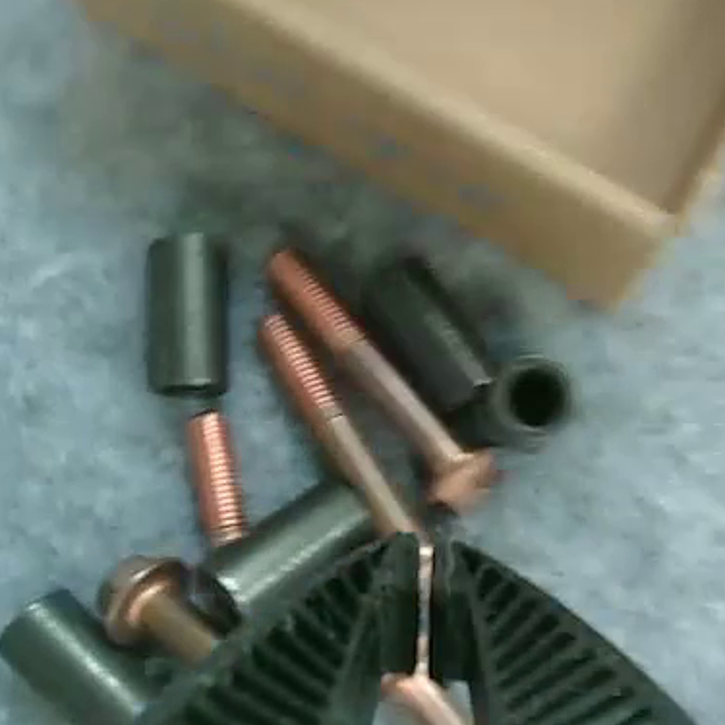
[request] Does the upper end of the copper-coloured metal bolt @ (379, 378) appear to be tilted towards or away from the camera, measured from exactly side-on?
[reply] away
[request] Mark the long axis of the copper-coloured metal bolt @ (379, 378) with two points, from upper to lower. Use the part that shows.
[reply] (272, 255) and (481, 497)
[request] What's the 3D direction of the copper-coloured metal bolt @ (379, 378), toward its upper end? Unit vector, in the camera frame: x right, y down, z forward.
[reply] [-0.61, -0.72, 0.32]
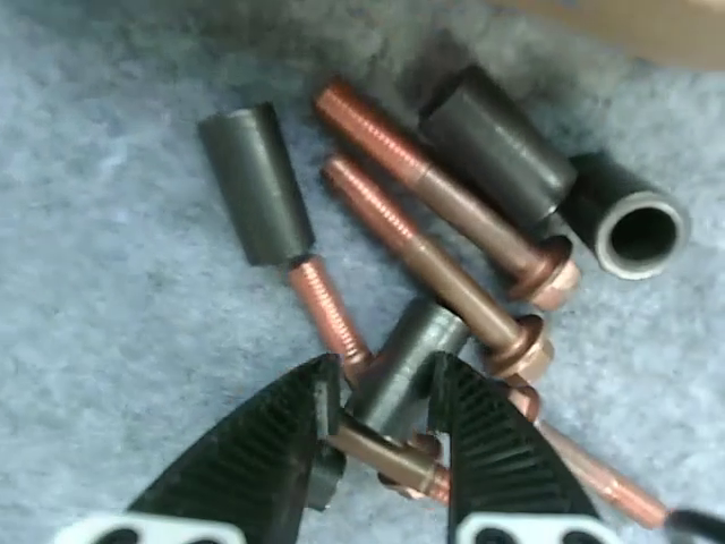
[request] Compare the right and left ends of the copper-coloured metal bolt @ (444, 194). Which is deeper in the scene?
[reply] right
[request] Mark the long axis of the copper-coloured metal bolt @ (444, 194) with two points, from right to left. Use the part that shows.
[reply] (570, 296) and (321, 92)
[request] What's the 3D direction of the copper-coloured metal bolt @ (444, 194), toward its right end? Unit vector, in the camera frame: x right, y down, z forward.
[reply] [0.79, 0.60, 0.12]
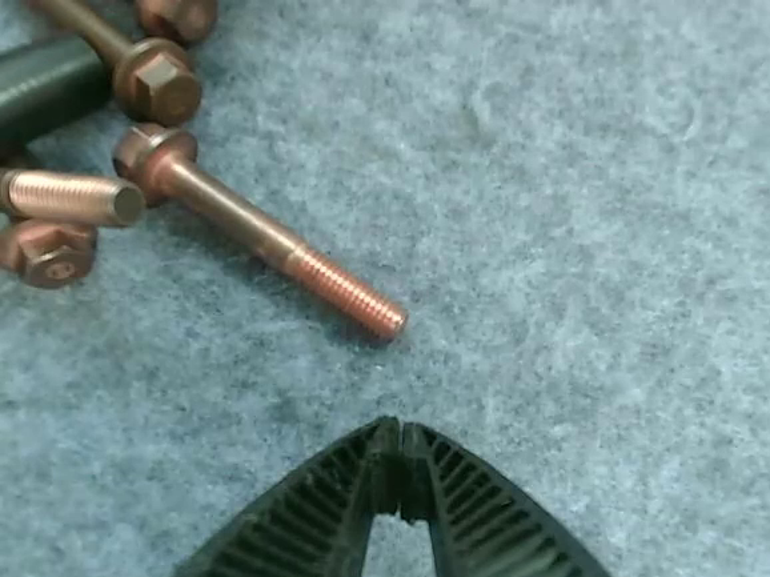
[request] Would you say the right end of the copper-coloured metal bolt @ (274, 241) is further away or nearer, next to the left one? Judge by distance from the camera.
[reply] nearer
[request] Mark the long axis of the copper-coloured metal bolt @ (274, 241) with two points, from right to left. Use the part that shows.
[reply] (400, 330) and (125, 136)
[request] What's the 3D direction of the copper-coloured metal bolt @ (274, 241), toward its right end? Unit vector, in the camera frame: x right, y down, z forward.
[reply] [0.81, 0.58, -0.08]
